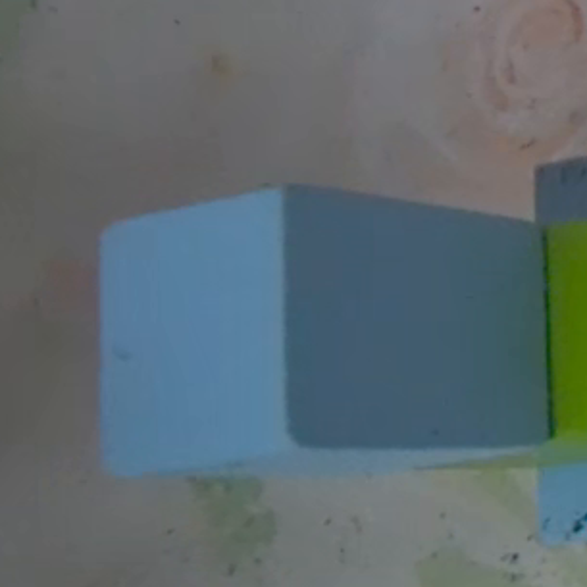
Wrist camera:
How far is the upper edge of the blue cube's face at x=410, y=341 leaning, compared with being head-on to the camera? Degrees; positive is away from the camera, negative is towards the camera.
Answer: 7
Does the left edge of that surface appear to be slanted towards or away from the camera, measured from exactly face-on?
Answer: Towards
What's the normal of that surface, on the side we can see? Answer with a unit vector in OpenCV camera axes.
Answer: (0.53, -0.11, -0.84)
